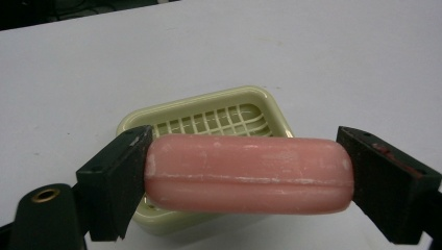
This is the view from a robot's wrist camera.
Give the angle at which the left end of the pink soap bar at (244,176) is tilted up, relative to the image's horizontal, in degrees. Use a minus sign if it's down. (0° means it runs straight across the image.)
2
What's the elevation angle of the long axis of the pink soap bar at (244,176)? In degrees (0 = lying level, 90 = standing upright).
2 deg
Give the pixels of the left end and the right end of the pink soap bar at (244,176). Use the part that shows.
(144,172) and (353,180)
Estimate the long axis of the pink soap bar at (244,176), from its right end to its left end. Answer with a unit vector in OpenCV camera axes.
(-1.00, -0.03, 0.02)
